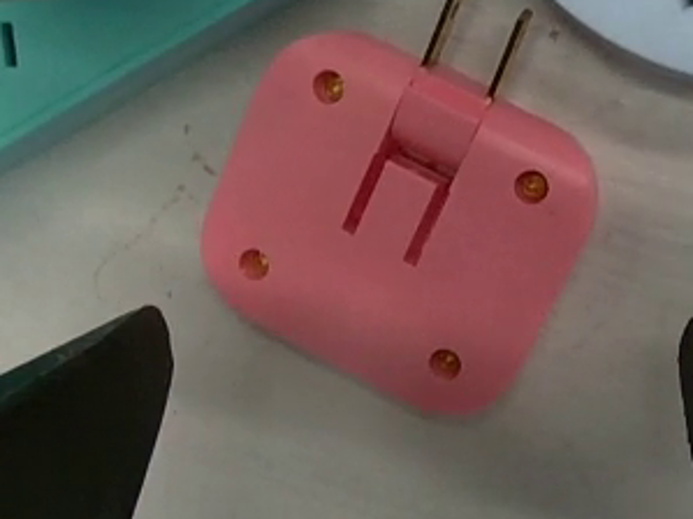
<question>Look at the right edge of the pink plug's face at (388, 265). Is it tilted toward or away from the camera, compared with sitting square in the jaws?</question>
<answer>Toward the camera.</answer>
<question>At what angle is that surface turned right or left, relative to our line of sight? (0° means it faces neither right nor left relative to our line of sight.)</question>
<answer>Left by 16°.</answer>
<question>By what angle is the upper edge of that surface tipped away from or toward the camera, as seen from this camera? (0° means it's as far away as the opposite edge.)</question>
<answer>Toward the camera by 12°.</answer>
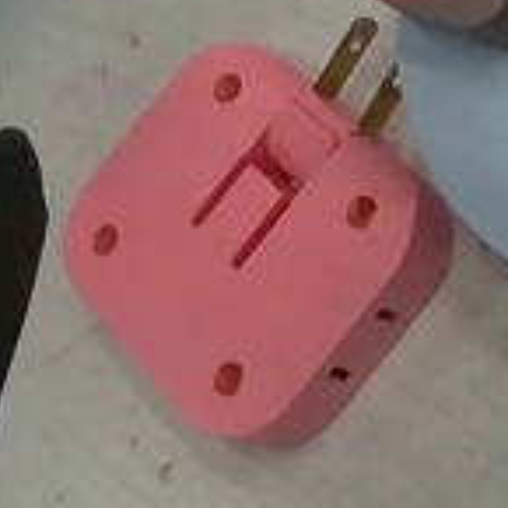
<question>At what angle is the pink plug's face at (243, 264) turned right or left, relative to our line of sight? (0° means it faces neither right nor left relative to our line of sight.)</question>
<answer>Left by 33°.</answer>
